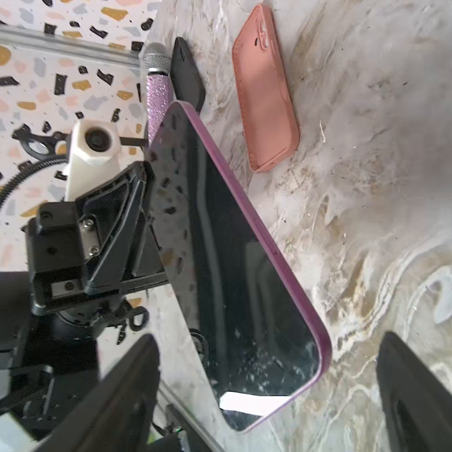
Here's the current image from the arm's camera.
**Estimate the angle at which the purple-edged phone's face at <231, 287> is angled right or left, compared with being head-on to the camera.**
53° left

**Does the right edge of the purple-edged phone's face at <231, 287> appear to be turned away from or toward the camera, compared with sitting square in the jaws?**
Toward the camera

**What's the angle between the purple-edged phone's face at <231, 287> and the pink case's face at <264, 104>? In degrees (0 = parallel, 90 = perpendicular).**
13°

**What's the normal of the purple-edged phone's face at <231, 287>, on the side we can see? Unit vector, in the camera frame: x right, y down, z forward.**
x=-0.79, y=0.10, z=-0.61

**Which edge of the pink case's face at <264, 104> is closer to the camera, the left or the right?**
The right edge

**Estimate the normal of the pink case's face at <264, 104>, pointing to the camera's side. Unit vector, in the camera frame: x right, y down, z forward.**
x=-0.91, y=0.08, z=-0.41

